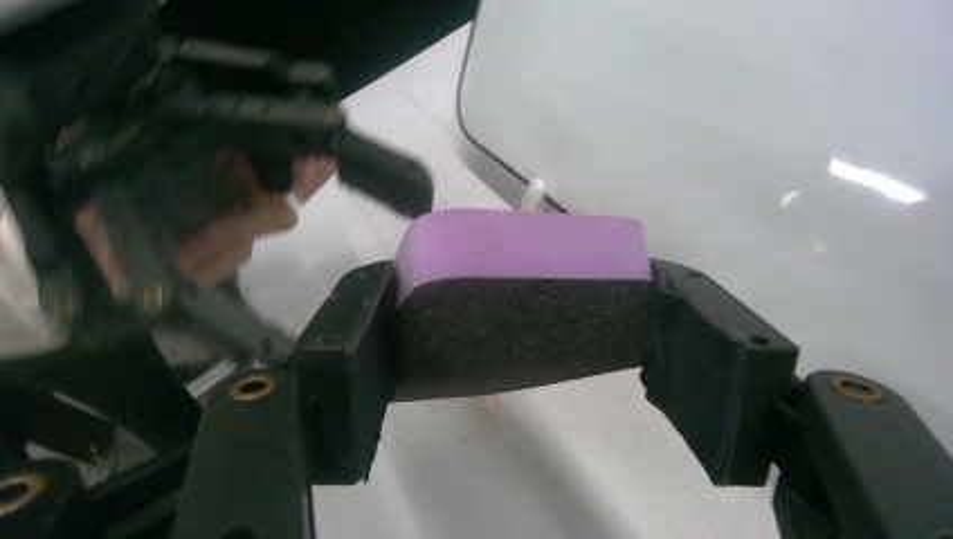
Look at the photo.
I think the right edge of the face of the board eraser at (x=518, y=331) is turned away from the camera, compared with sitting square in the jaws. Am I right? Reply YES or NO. YES
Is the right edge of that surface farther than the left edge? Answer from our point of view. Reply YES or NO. YES
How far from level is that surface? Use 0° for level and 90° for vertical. 74 degrees
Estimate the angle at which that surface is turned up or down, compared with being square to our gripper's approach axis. 10 degrees down
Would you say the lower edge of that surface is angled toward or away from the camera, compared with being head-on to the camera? away
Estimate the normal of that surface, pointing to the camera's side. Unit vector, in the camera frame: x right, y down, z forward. x=0.15, y=0.46, z=-0.87
